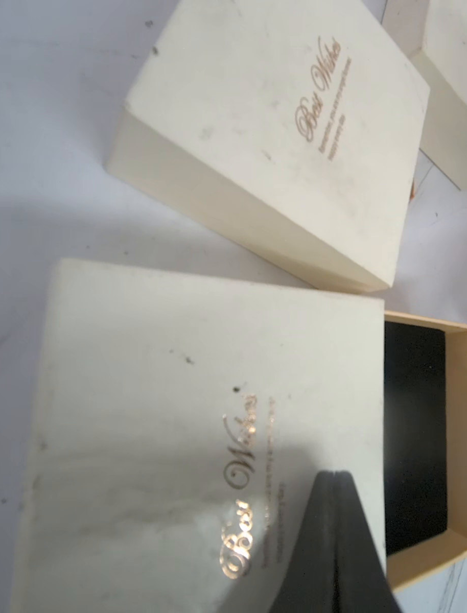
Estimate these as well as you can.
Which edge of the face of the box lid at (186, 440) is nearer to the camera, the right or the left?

Left.

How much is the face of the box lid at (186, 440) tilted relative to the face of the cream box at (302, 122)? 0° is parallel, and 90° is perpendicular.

1 degree.

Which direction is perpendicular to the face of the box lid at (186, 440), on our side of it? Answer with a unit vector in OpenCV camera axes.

[0.35, -0.11, -0.93]

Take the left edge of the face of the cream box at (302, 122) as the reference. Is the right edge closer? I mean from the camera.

No.

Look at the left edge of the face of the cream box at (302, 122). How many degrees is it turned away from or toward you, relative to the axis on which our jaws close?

38 degrees toward.

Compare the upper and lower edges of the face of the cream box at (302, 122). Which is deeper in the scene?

Upper.

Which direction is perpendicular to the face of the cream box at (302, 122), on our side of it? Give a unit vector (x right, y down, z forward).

[0.37, -0.09, -0.93]

